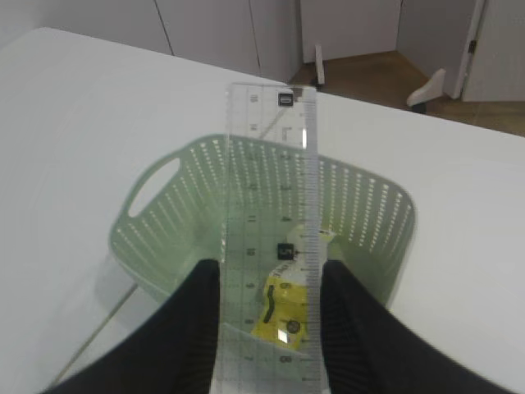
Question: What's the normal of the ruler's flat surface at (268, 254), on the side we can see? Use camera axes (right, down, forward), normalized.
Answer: x=0.06, y=-0.18, z=-0.98

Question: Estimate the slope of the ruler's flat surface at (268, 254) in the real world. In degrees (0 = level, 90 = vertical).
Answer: 32 deg.

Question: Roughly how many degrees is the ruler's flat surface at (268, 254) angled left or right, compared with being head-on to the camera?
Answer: Right by 4 deg.

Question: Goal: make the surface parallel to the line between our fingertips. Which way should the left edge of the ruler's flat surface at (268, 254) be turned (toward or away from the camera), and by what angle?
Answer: Turn it away from the camera by 3 deg.

